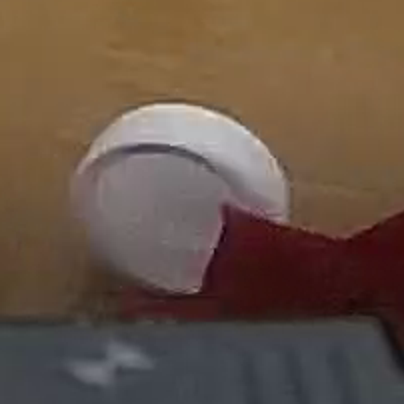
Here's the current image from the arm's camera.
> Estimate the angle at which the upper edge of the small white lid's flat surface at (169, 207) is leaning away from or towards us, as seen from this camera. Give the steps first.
Normal (right, down, forward): [-0.29, 0.02, -0.96]
Result: Towards by 1 degree
